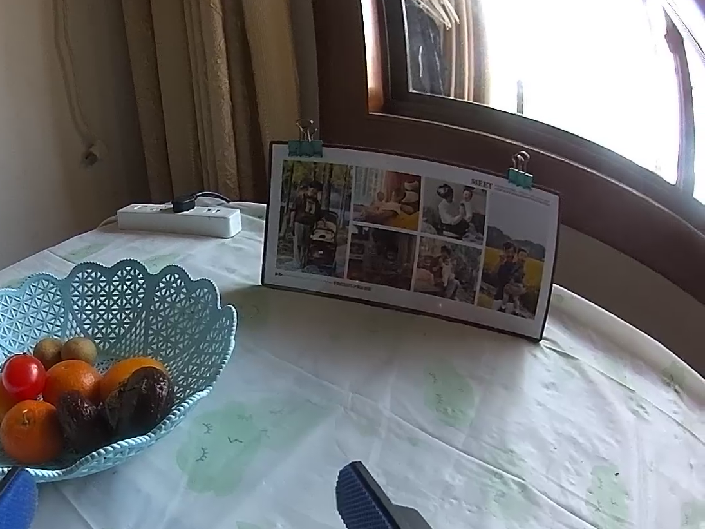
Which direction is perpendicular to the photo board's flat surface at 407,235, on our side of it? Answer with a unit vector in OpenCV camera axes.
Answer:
[-0.05, 0.07, -1.00]
